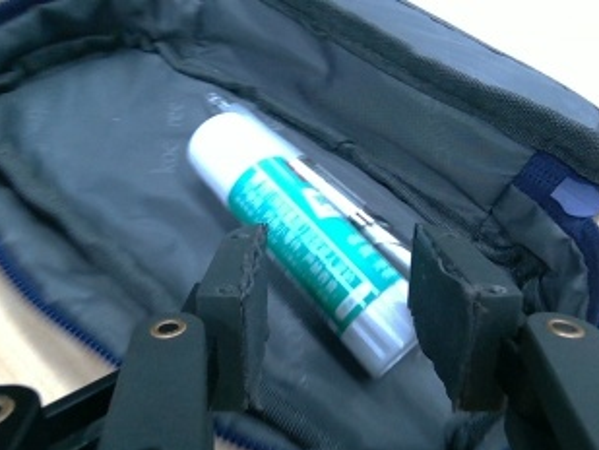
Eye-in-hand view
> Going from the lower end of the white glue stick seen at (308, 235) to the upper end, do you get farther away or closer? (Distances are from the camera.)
farther away
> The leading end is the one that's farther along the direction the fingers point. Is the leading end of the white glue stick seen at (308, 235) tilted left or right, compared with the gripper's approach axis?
left
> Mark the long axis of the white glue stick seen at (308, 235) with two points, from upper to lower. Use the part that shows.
(209, 118) and (407, 352)
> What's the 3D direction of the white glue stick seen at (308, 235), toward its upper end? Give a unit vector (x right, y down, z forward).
[-0.60, -0.71, 0.37]
